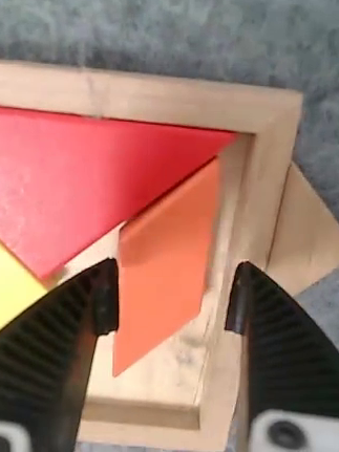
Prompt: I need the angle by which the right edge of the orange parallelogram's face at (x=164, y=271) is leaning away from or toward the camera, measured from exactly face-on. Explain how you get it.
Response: Normal (right, down, forward): (0.04, 0.45, -0.89)
Result: away by 2°

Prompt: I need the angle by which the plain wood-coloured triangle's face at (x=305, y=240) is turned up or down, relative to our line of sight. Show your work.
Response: Normal (right, down, forward): (-0.05, 0.42, -0.91)
Result: down by 27°

